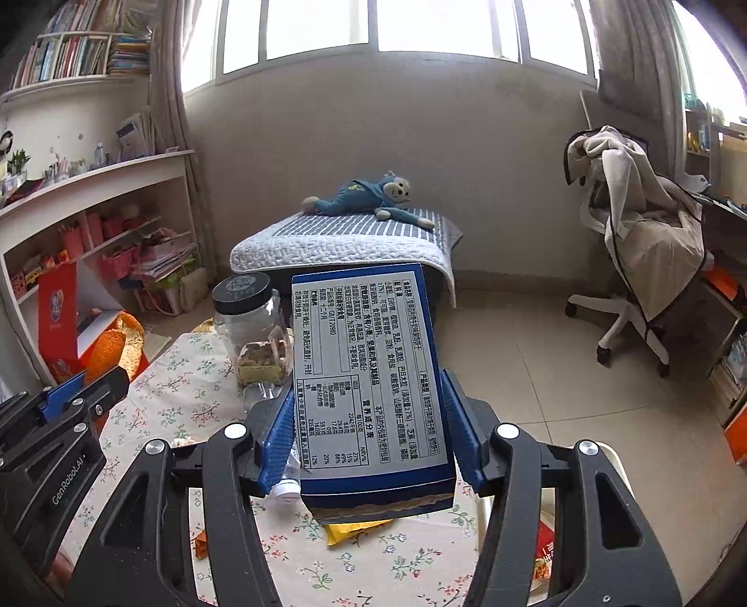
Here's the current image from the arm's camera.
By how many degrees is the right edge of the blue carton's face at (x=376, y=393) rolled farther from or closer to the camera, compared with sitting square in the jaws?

Closer to the camera by 1°.

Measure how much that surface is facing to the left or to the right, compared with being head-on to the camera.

To the left by 1°.

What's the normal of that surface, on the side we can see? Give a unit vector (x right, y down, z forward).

(-0.02, -0.42, -0.91)

